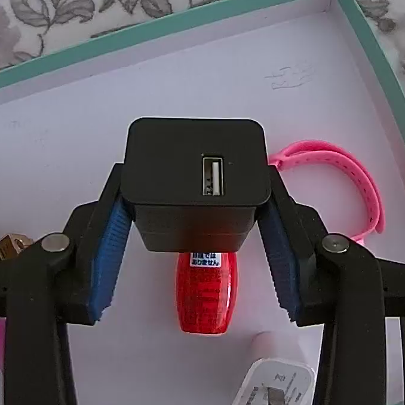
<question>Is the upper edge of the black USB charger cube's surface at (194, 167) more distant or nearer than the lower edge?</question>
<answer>More distant.</answer>
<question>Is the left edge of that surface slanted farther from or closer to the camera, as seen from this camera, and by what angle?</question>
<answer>Farther from the camera by 6°.</answer>
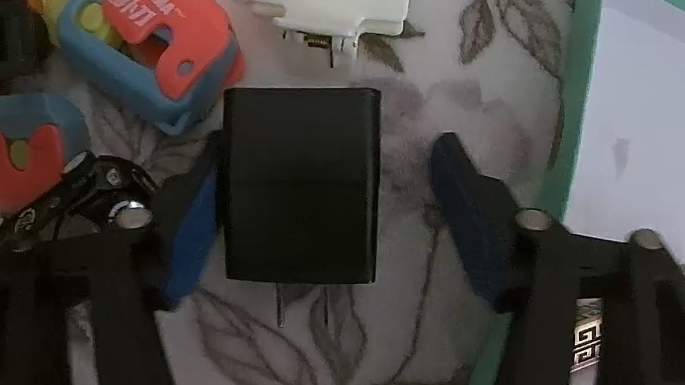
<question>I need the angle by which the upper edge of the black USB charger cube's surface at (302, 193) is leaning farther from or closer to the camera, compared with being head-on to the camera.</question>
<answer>Closer to the camera by 1°.</answer>
